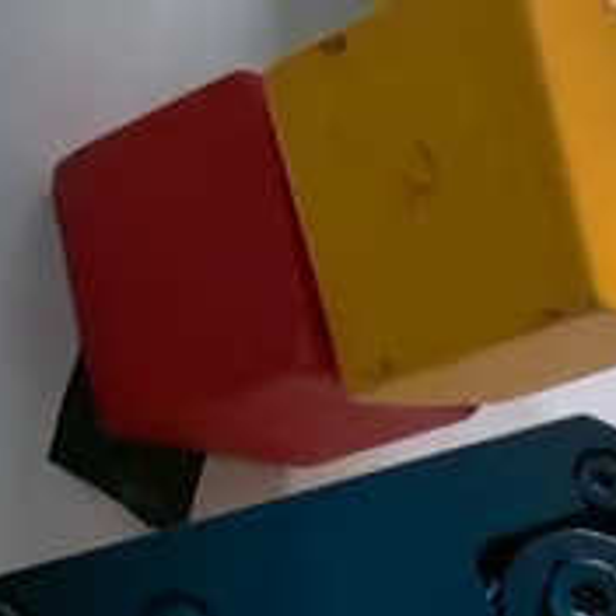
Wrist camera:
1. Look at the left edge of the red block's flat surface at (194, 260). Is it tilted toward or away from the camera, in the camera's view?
Away
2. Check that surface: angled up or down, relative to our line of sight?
Up
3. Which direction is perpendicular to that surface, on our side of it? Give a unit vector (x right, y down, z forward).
x=-0.63, y=-0.15, z=-0.76
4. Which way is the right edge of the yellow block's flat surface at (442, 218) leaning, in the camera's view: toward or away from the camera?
Toward
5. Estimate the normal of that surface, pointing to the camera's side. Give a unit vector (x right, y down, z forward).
x=-0.66, y=-0.04, z=-0.75
